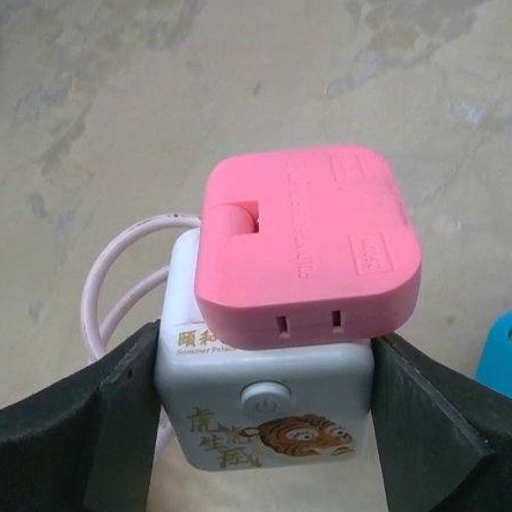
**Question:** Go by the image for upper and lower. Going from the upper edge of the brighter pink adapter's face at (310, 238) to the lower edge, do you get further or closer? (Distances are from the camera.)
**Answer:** closer

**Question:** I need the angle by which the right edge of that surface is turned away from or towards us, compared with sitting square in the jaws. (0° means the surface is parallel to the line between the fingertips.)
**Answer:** 7° towards

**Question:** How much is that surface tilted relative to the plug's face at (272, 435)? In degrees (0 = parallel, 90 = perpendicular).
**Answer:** 82°

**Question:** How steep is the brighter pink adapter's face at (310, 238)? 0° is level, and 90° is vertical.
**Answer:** 30°

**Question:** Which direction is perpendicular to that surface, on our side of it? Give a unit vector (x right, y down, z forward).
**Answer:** (-0.15, -0.66, -0.74)

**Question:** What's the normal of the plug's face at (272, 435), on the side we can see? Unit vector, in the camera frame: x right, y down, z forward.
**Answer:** (0.00, 0.64, -0.77)

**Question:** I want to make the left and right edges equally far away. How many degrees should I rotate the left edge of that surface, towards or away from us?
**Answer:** turn it 3° away from us

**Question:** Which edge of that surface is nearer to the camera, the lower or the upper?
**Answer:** upper

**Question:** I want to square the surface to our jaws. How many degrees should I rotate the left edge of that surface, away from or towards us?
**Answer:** turn it 1° away from us

